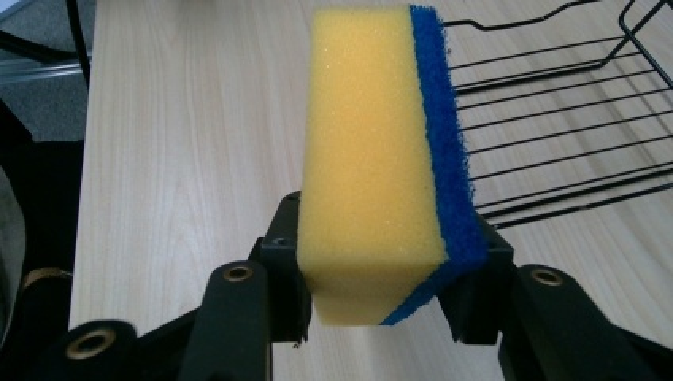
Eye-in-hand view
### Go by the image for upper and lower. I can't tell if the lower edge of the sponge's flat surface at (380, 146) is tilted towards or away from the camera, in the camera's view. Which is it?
towards the camera

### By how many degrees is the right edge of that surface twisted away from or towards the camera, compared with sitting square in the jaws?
2° towards the camera

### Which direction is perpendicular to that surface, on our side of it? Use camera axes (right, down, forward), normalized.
x=-0.02, y=-0.37, z=-0.93

